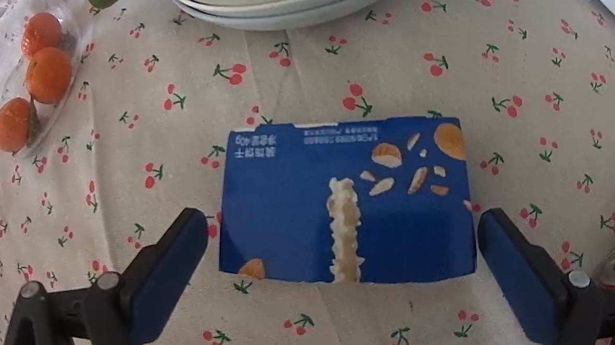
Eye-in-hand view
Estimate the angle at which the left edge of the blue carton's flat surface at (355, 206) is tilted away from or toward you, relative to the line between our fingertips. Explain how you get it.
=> Normal (right, down, forward): (-0.20, -0.25, -0.95)
Line between the fingertips: (1.00, 0.01, -0.09)
Result: away from me by 6 degrees
